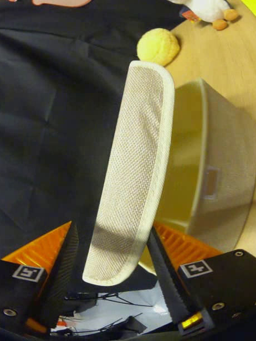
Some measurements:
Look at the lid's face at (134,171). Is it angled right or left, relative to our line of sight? left
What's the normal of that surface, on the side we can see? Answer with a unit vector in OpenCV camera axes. (-0.18, -0.01, -0.98)
